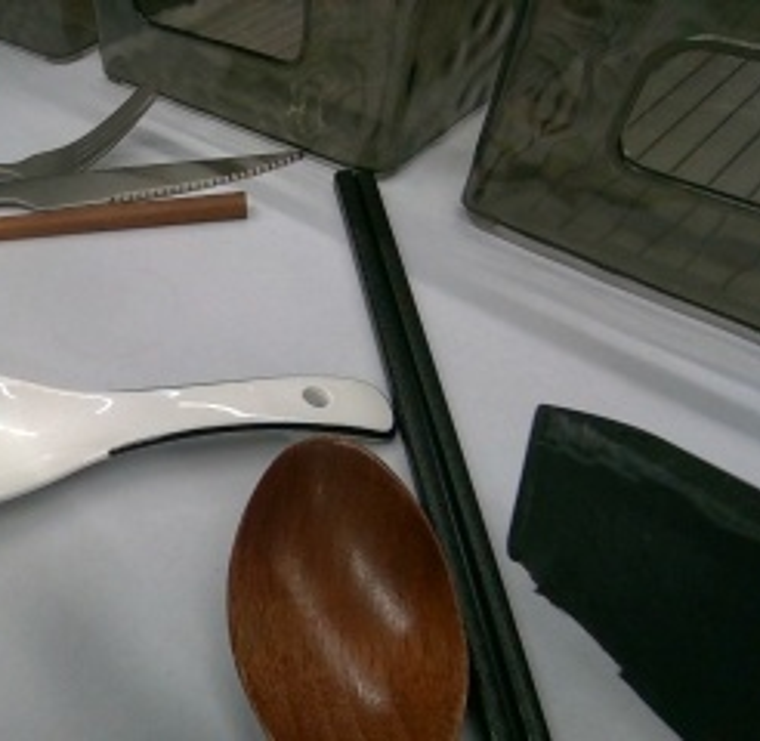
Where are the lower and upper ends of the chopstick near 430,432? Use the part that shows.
525,740 and 348,168
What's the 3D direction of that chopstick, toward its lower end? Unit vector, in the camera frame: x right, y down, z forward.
[0.19, 0.76, -0.63]
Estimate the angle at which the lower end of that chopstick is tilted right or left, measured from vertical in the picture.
17 degrees right.
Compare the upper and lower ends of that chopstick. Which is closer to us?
The lower end.
